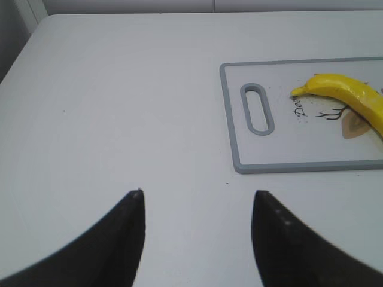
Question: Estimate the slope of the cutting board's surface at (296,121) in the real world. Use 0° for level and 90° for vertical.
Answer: 0 degrees

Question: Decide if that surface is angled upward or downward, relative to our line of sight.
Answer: Up

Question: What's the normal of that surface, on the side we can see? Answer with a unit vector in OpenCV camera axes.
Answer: x=-0.02, y=-0.61, z=-0.79

